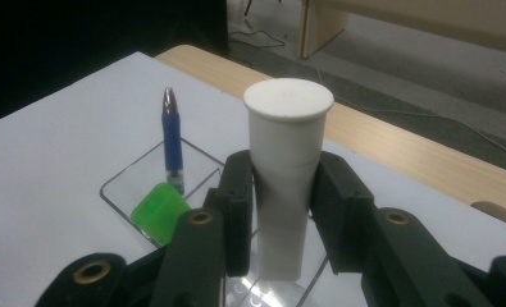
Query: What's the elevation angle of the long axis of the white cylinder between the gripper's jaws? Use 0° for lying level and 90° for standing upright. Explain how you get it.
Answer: Ends: lower [278, 280]; upper [287, 78]
Axis, upper to lower (right, down, forward): (0.02, 0.83, 0.55)
Up: (-0.02, -0.67, -0.74)
Result: 76°.
